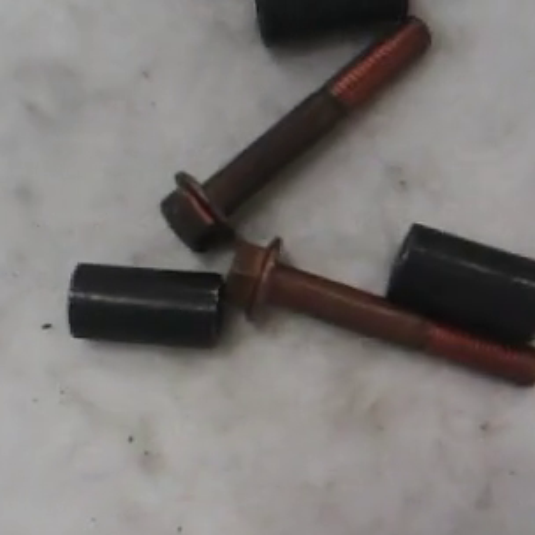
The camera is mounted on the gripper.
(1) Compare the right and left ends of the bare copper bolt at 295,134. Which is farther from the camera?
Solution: Right.
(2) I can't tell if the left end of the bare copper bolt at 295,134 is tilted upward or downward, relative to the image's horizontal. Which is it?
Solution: Down.
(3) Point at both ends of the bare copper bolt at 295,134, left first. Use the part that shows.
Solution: 175,233 and 426,25
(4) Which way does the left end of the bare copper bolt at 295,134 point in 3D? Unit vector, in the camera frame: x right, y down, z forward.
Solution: (-0.75, 0.62, -0.21)
